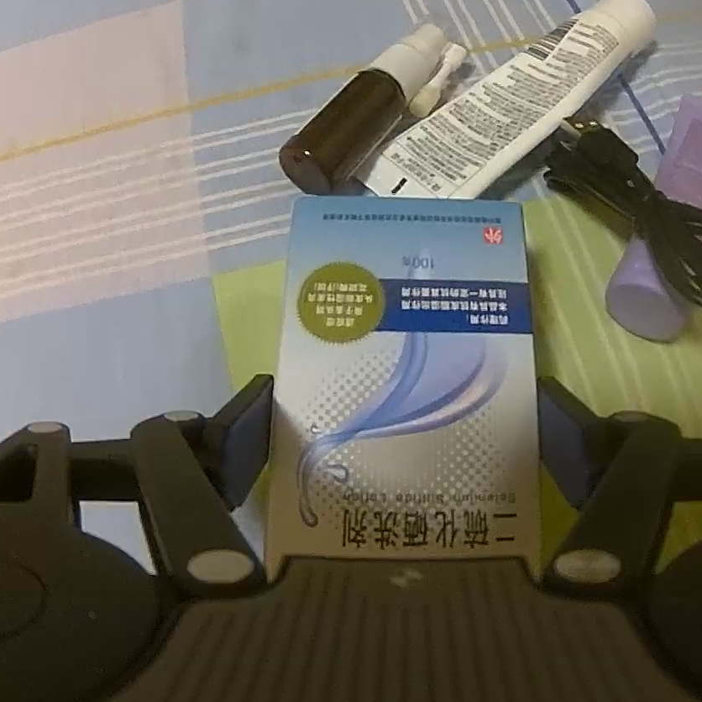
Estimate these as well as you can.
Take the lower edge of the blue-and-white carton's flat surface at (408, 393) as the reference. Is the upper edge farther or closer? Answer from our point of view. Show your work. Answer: Normal (right, down, forward): (-0.07, -0.31, -0.95)
Result: Farther
